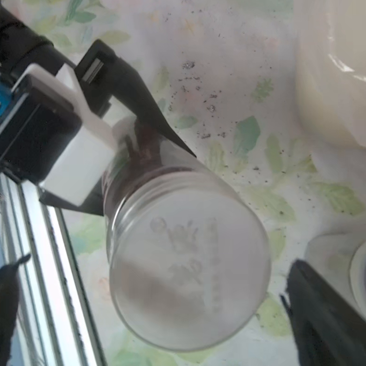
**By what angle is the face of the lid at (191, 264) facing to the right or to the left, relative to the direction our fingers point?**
8° right

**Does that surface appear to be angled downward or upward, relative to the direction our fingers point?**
Up

